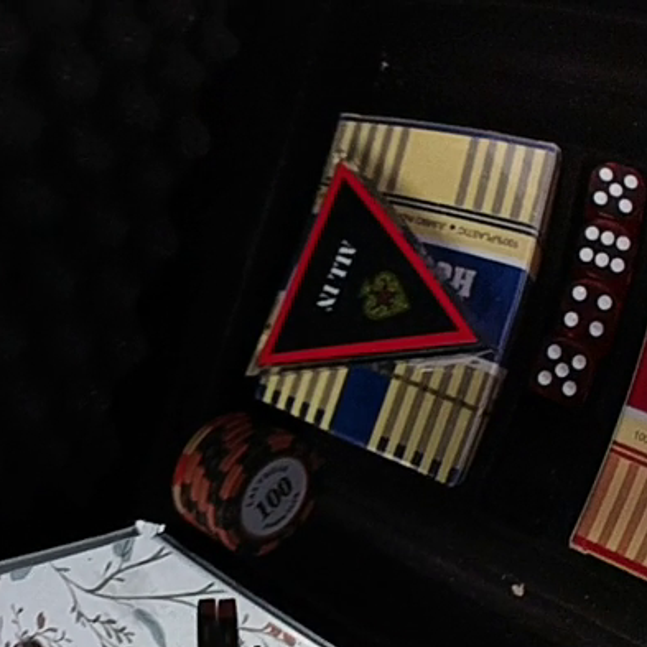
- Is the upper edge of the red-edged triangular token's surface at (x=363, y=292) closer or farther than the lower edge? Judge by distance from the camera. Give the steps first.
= Normal (right, down, forward): [-0.46, -0.16, -0.87]
Result: farther
